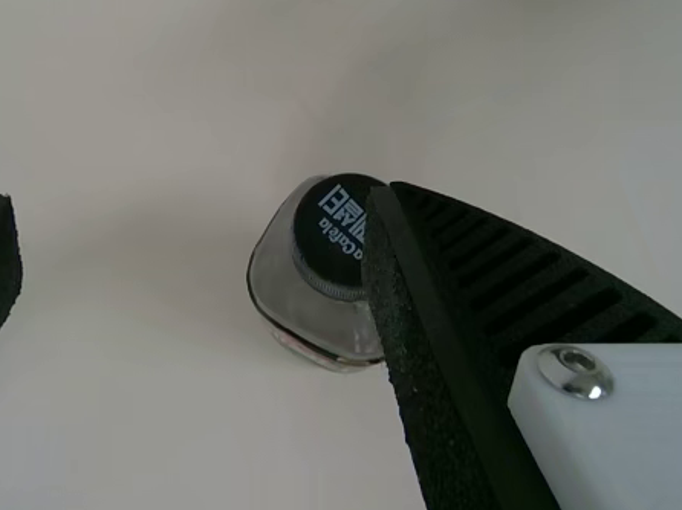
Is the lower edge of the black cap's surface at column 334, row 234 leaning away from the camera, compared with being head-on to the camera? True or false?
false
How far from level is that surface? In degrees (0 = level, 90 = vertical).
1 deg
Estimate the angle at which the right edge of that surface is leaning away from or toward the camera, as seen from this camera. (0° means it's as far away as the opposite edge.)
4 deg away
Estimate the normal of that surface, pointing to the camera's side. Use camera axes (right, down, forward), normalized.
(0.07, -0.22, -0.97)
